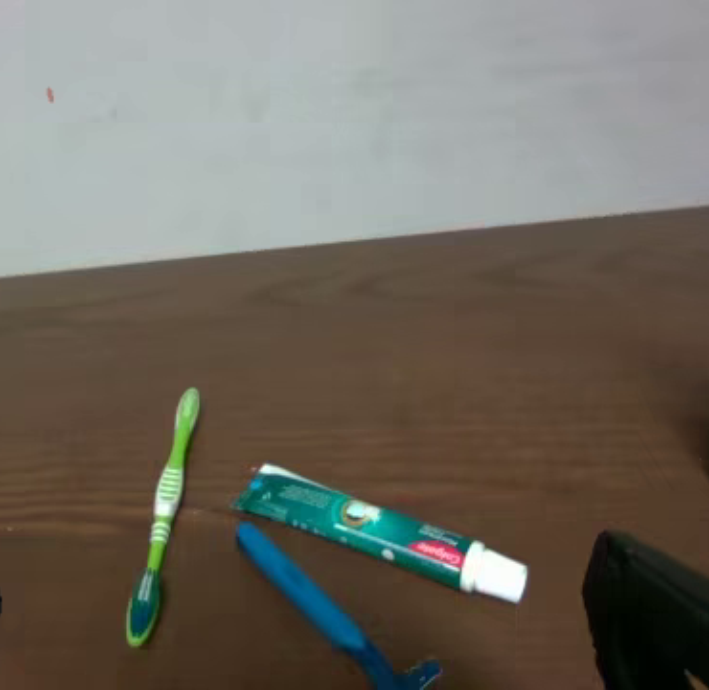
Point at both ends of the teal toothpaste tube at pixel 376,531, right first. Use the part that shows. 524,588 and 243,479
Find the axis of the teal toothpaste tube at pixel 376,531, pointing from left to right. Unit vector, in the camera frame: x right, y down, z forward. [0.88, 0.19, -0.45]
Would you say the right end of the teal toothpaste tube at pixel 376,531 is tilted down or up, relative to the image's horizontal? Down
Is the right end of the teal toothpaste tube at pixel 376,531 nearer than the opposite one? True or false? True
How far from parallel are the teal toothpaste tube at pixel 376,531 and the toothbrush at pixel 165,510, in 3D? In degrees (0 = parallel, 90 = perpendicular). 57°
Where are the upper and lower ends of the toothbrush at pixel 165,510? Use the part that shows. 192,388 and 134,647
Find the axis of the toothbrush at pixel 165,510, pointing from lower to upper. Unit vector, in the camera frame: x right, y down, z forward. [-0.08, -0.54, 0.84]
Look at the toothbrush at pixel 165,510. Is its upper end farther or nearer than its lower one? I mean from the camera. Farther
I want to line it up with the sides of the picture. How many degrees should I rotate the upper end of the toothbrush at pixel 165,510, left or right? Turn it 13° left
